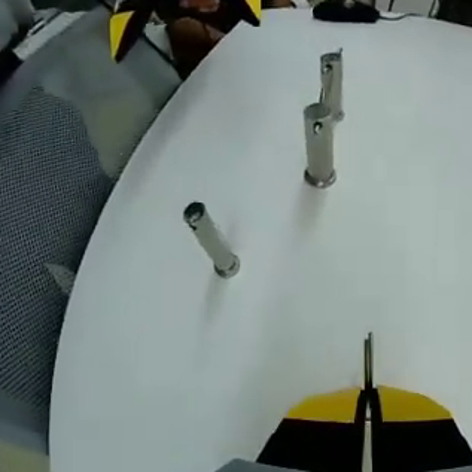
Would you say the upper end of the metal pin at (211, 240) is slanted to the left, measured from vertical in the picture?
Yes.
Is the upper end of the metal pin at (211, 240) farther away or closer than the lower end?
Closer.
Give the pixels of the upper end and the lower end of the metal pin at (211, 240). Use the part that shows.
(189, 204) and (233, 275)
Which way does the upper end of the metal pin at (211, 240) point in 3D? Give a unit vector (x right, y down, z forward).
[-0.27, -0.53, -0.81]
